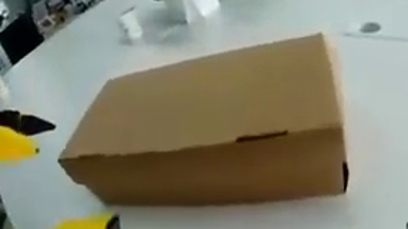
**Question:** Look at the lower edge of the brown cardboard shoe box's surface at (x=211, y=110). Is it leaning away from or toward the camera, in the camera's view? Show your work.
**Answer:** Normal (right, down, forward): x=-0.36, y=-0.74, z=-0.56
Result: Toward

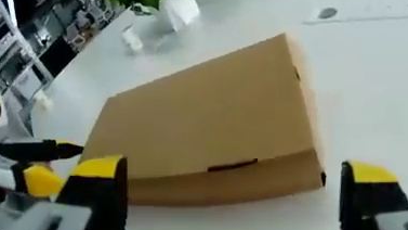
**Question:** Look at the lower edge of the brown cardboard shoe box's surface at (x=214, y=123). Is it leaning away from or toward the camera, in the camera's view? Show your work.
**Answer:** Normal (right, down, forward): x=-0.49, y=-0.61, z=-0.63
Result: Toward

